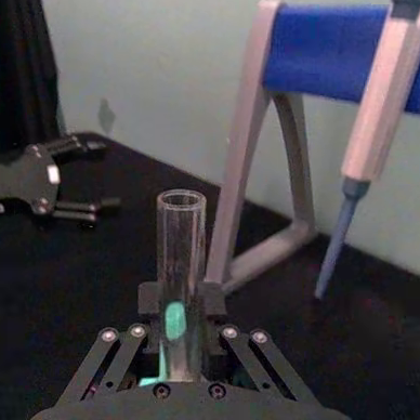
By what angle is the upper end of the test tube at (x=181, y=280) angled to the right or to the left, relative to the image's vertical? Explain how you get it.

Ends: upper (x=181, y=189); lower (x=180, y=381)
Result: 0 deg

